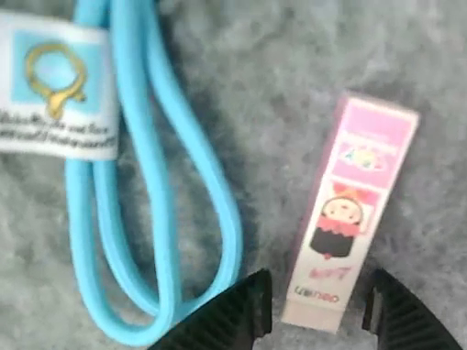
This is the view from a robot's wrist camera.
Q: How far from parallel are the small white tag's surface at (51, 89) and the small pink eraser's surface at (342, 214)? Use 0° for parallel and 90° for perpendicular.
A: 5 deg.
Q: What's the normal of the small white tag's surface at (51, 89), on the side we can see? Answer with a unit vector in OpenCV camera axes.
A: [-0.05, 0.28, -0.96]
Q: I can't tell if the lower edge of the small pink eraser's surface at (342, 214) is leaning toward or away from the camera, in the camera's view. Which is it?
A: Away from the camera.
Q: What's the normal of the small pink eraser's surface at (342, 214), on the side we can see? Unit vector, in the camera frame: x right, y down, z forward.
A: [-0.14, 0.30, -0.94]
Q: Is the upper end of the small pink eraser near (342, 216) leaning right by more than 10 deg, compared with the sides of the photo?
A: Yes.
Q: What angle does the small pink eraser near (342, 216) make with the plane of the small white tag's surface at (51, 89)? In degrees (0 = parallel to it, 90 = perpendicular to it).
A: 3 deg.
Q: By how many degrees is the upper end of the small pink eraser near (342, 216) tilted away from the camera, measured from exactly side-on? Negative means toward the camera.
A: -22
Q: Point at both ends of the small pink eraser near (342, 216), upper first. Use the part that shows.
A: (384, 101) and (301, 328)
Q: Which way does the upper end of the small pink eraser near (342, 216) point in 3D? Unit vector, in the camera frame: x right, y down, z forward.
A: [0.22, -0.92, -0.33]
